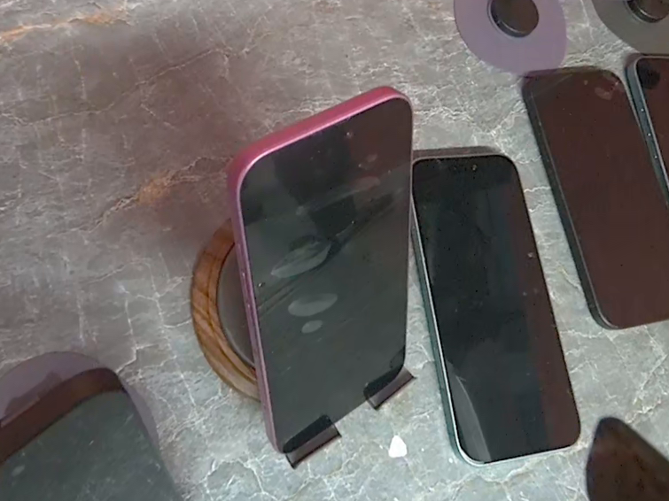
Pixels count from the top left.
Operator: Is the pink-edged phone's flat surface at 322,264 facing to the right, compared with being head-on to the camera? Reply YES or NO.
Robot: YES
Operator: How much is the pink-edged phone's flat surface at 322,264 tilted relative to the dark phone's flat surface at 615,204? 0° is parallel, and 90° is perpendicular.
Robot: 52 degrees
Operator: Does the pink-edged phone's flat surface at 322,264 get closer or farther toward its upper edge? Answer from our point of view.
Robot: closer
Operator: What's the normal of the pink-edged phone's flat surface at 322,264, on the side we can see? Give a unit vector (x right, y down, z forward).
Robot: [0.58, 0.55, -0.60]
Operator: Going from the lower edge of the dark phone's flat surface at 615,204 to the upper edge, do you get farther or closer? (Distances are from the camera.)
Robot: farther
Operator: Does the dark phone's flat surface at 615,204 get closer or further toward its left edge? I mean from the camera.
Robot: closer
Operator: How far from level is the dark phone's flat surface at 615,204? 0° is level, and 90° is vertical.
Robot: 2 degrees
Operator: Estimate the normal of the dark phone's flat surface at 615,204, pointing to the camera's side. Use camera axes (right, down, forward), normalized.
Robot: [0.26, -0.18, -0.95]
